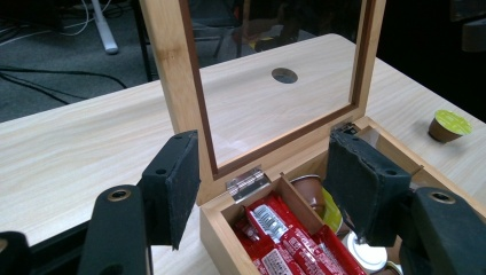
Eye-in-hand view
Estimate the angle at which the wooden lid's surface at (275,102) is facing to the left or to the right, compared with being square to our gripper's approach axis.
36° to the right.
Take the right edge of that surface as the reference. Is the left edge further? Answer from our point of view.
No.
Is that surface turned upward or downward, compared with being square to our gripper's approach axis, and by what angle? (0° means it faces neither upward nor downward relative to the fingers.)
9° downward.
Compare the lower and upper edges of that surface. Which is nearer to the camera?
The upper edge.
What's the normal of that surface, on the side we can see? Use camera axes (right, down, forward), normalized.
[0.59, 0.36, -0.72]
